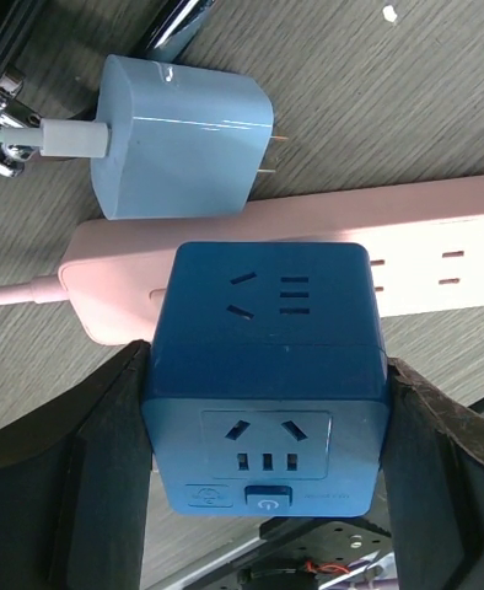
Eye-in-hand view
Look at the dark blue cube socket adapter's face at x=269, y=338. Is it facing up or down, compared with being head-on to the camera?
Up
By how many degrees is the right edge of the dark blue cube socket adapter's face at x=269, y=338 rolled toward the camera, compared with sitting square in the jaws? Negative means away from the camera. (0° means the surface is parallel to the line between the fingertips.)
1
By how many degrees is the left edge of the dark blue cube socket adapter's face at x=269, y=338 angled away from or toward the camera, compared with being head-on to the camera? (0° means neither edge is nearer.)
Away from the camera by 2°
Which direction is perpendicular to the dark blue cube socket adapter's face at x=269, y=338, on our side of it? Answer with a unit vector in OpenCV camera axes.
x=-0.06, y=-0.70, z=-0.71
